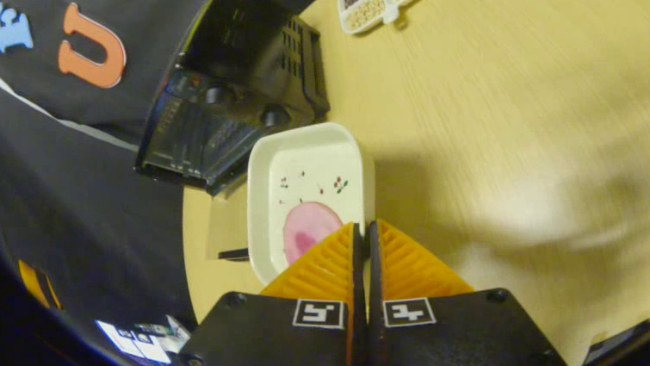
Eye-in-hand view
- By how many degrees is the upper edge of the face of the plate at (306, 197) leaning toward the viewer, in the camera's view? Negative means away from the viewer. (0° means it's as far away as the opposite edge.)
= -5
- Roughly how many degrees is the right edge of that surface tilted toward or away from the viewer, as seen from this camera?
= 48° toward.
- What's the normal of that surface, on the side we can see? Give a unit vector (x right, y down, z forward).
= [-0.70, -0.09, -0.71]
